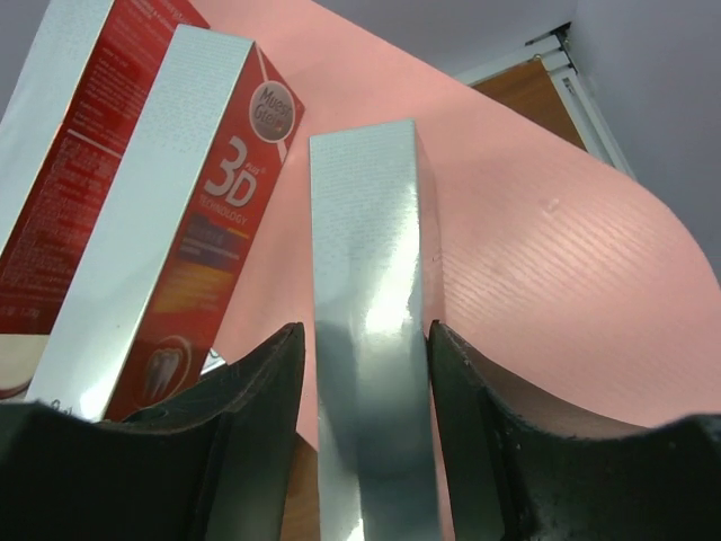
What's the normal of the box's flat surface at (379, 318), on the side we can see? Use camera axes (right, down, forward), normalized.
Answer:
[-0.24, -0.16, -0.96]
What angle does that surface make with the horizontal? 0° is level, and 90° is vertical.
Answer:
1°
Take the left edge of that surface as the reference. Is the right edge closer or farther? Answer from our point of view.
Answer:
closer
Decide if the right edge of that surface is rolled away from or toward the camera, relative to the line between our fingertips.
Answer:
toward
